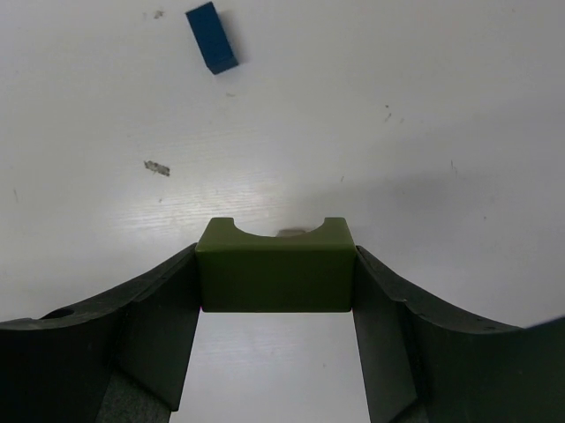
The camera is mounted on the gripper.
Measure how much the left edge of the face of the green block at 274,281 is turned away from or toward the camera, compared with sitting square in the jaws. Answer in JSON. {"direction": "none", "degrees": 0}
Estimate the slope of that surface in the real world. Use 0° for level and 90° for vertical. 17 degrees
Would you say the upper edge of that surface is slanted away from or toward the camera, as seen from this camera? toward
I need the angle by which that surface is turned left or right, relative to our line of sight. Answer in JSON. {"direction": "left", "degrees": 3}
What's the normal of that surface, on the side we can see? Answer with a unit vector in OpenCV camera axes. [-0.03, 0.35, -0.93]
